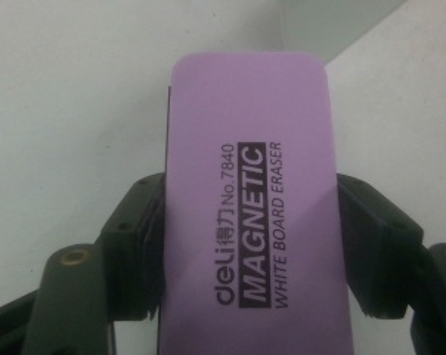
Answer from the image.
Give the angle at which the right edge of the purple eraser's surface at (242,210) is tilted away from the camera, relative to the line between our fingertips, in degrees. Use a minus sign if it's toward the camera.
4
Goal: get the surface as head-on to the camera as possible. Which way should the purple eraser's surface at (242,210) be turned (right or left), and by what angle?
Turn it left by 9°.
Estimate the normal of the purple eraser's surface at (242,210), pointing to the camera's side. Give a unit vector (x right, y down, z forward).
[0.09, -0.19, -0.98]
